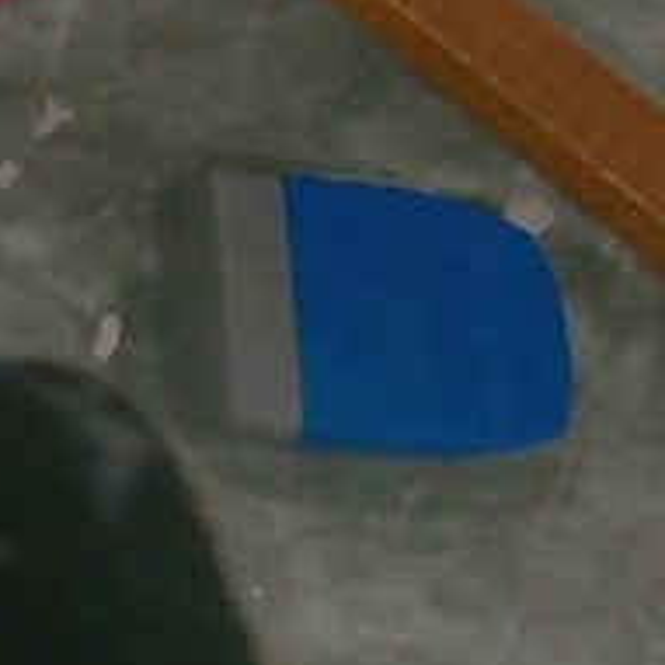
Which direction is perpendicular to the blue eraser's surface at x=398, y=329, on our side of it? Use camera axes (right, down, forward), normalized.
(0.53, -0.10, -0.84)
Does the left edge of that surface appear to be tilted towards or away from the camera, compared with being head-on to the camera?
towards
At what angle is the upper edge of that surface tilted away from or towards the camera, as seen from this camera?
8° away
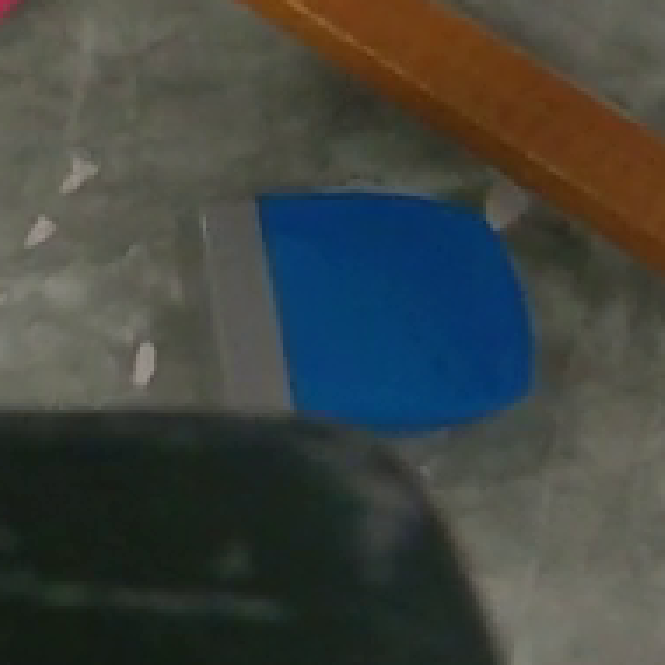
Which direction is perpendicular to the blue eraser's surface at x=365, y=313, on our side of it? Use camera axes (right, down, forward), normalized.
(0.31, -0.20, -0.93)
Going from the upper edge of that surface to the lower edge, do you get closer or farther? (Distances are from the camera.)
closer
